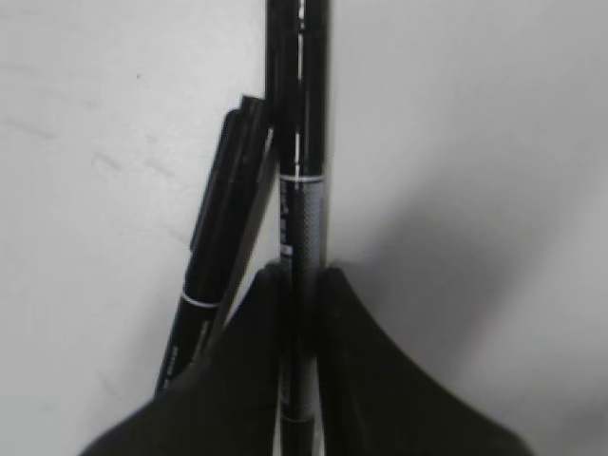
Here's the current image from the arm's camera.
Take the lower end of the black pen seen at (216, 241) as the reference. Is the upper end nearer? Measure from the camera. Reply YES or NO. YES
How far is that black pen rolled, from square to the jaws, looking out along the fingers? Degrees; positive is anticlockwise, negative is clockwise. -17
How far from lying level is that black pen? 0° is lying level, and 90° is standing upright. 1°
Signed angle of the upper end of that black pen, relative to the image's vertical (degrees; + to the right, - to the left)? 15
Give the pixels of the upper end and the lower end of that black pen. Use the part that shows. (255, 98) and (174, 397)
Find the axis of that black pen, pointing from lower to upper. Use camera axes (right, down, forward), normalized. (0.29, -0.91, -0.29)
